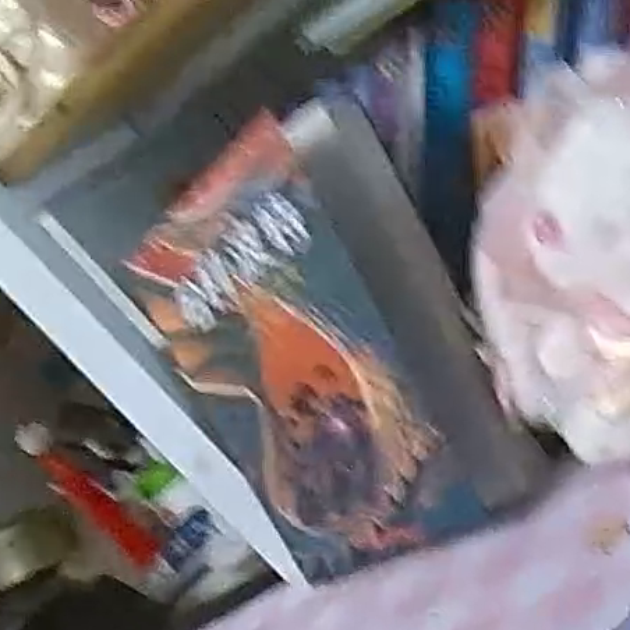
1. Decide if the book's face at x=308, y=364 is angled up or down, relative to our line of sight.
Down.
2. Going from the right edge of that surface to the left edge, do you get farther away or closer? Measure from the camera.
Farther away.
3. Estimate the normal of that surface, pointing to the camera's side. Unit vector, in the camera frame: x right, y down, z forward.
(-0.71, 0.32, -0.63)
